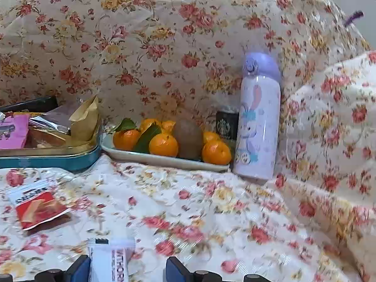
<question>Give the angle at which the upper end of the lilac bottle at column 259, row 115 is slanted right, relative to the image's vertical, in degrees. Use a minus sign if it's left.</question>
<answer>4</answer>
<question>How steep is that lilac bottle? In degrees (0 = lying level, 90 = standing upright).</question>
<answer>68°</answer>
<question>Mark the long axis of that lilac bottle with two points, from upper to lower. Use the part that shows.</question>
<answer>column 260, row 52 and column 252, row 178</answer>
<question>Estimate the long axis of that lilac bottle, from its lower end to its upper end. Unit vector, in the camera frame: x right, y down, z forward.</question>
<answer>[0.12, -0.99, 0.06]</answer>
